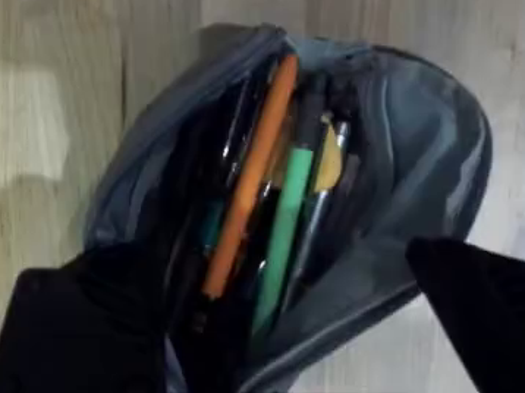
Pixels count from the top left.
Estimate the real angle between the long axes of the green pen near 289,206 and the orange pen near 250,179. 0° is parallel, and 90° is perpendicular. 7°
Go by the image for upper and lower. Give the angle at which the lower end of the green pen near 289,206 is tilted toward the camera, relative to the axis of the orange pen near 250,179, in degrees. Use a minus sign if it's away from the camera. -3
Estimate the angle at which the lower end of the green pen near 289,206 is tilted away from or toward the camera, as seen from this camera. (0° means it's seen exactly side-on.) away by 8°
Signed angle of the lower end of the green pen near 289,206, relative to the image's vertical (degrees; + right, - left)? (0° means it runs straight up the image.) -13
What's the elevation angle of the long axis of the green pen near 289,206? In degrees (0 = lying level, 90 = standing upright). 0°
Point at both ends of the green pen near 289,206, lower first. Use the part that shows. 259,335 and 320,73
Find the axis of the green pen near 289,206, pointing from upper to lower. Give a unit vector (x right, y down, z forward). [-0.21, 0.97, 0.12]
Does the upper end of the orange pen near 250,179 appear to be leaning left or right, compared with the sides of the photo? right
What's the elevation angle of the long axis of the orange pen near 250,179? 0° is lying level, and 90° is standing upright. 0°
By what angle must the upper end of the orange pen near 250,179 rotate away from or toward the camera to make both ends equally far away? turn it away from the camera by 3°
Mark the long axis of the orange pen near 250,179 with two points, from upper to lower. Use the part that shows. 293,54 and 209,298
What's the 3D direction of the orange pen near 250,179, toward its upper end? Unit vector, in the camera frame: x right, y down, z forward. [0.32, -0.94, -0.07]
